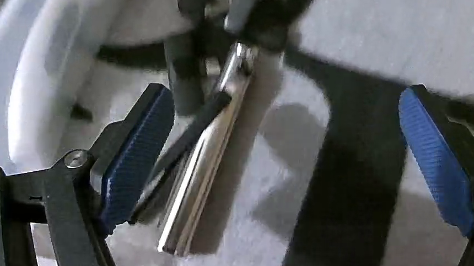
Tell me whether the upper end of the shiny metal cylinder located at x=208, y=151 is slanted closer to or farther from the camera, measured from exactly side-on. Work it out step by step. Ends: upper x=251, y=46; lower x=166, y=253
Axis, lower to upper (right, down, forward): x=0.35, y=-0.90, z=0.25
Result: Farther.
